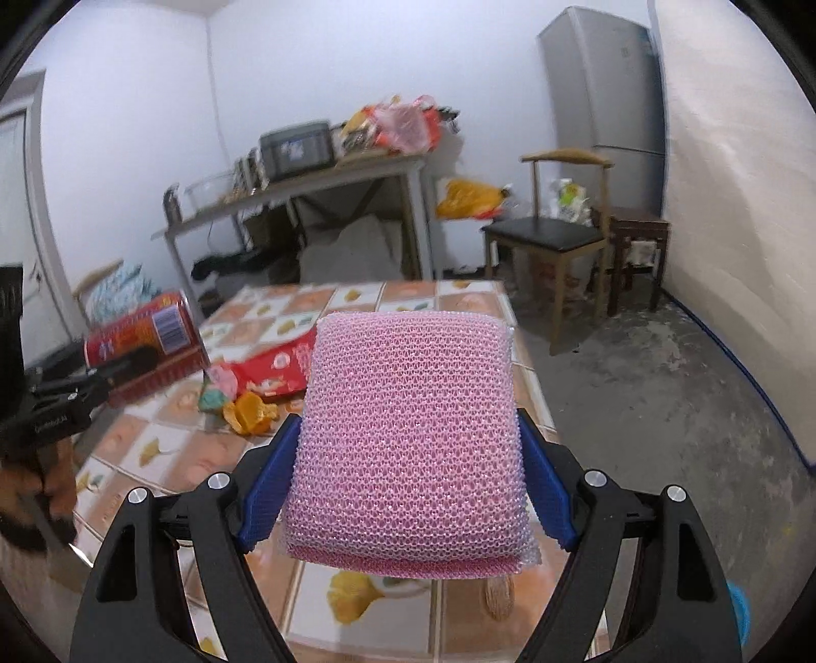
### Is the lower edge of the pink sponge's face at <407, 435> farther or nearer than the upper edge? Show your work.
Normal (right, down, forward): [-0.10, -0.63, -0.77]
Result: nearer

